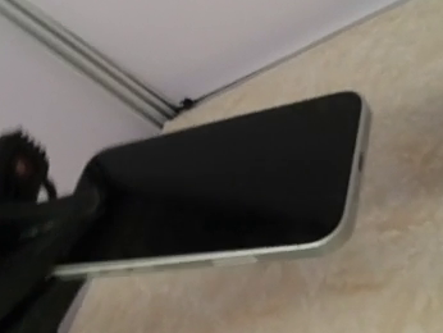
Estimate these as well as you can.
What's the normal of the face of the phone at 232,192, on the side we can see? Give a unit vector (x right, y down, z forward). [-0.54, -0.62, -0.57]
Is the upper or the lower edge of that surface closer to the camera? the lower edge
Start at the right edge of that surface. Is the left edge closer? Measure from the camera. no
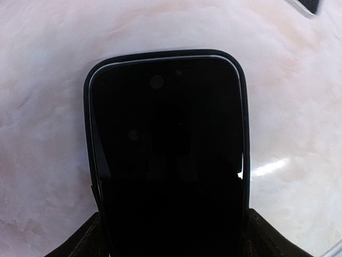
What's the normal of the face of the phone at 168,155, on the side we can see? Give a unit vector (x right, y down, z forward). [0.05, 0.01, -1.00]
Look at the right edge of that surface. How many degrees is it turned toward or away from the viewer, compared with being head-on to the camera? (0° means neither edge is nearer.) 2 degrees away from the viewer
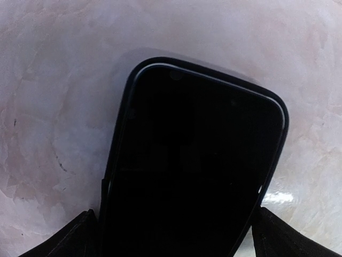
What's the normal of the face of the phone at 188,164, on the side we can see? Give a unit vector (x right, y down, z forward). [0.02, 0.14, -0.99]
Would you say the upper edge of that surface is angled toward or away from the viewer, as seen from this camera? toward the viewer
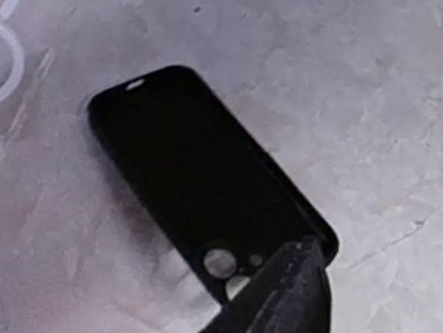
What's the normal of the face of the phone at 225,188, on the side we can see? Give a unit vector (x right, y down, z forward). [0.03, -0.48, -0.87]
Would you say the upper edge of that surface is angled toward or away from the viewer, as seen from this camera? away from the viewer
